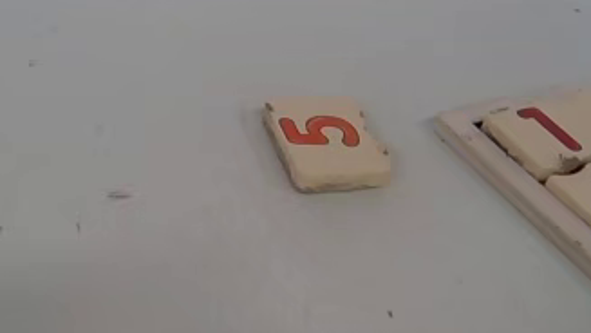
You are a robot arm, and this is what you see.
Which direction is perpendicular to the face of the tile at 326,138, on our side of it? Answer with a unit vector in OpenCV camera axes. (0.21, -0.77, -0.60)
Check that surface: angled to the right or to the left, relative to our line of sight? To the right
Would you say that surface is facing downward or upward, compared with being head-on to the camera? Upward
